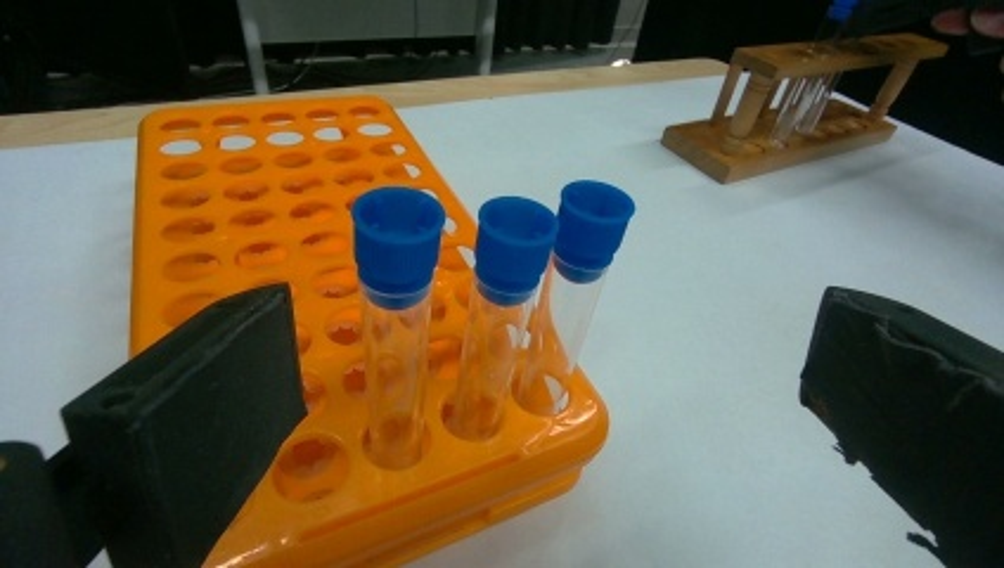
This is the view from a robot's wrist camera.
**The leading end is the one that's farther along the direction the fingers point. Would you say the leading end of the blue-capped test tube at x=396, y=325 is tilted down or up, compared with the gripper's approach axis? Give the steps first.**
Ends: lower x=396, y=467; upper x=398, y=187
Axis, upper to lower (right, down, forward): x=-0.14, y=0.74, z=0.65
Fingers: x=0.00, y=-0.30, z=0.95
Result: down

